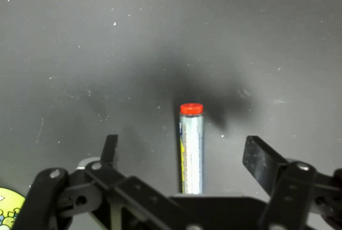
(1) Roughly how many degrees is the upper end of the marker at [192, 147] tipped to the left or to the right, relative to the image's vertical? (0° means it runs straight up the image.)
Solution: Left by 1°.
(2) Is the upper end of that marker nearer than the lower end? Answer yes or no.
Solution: Yes.
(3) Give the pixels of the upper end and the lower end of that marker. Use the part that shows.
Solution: [191, 103] and [193, 193]
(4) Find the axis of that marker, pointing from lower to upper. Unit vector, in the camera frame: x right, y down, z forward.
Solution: [-0.04, -0.97, -0.26]
